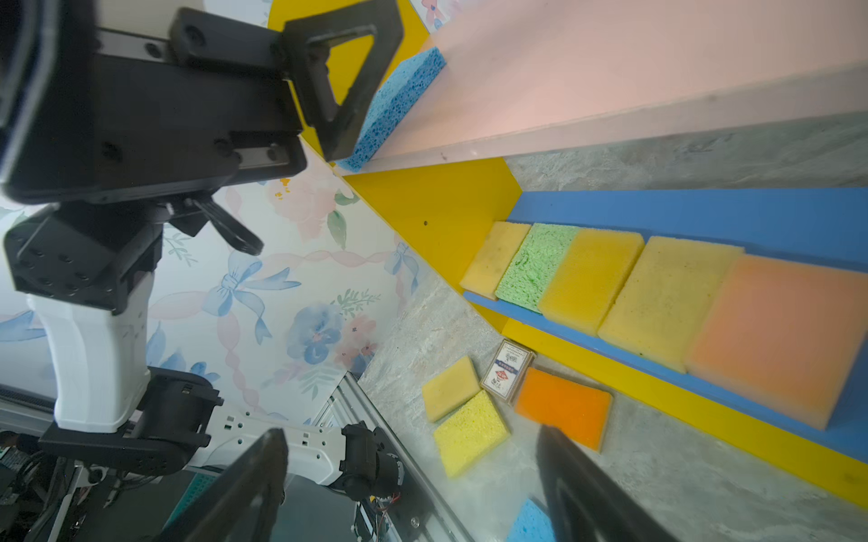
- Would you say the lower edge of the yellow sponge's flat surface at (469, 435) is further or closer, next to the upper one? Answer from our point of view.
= Closer
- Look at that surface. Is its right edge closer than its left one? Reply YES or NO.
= YES
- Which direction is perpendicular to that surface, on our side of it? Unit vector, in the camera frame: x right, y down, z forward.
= x=-0.59, y=-0.54, z=-0.60
